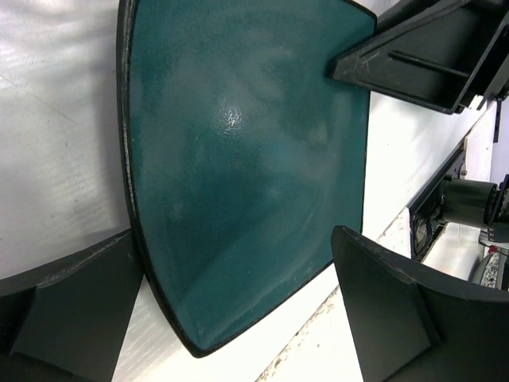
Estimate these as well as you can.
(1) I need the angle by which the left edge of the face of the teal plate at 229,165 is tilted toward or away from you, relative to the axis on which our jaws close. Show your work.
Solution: Normal (right, down, forward): x=0.68, y=0.18, z=-0.71
Line between the fingertips: x=1.00, y=0.00, z=0.01
Result: toward by 42 degrees
